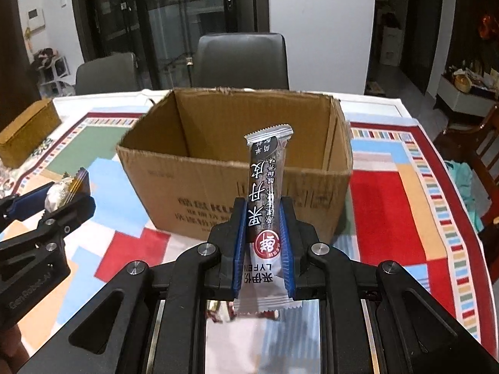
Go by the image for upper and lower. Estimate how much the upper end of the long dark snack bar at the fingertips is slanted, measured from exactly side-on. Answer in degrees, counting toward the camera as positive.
-25
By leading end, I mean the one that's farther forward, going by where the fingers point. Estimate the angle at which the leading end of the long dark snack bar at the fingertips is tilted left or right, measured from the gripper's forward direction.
1° right
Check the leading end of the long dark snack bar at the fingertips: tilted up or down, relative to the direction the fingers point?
up
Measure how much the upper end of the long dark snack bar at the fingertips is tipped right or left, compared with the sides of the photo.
1° right
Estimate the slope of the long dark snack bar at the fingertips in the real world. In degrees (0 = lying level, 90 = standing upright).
13°
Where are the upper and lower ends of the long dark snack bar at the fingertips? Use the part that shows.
column 264, row 124 and column 262, row 314
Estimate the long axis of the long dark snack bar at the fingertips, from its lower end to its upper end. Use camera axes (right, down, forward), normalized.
x=0.04, y=-0.88, z=0.48
